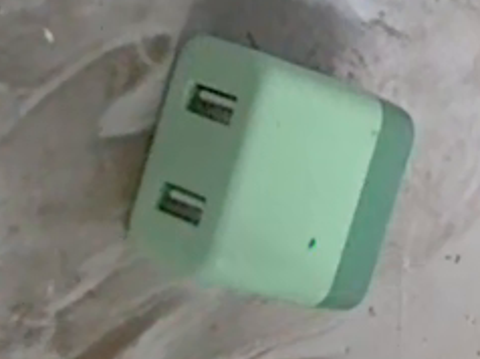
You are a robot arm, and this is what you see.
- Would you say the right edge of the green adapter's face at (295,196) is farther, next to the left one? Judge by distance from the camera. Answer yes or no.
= yes
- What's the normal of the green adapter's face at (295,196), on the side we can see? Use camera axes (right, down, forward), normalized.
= [0.62, 0.24, -0.75]
